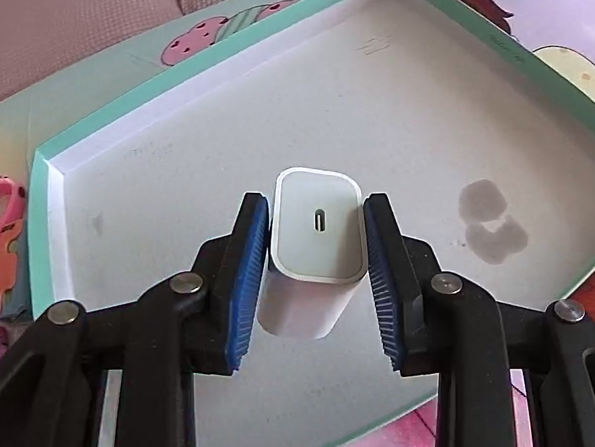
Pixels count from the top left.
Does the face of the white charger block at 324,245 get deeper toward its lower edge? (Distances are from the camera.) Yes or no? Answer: No.
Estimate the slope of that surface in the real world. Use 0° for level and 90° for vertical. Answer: 20°.
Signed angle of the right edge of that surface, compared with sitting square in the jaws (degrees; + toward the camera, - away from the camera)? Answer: -6
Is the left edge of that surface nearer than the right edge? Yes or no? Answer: Yes.
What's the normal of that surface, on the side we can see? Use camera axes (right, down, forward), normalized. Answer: (0.08, -0.50, -0.86)
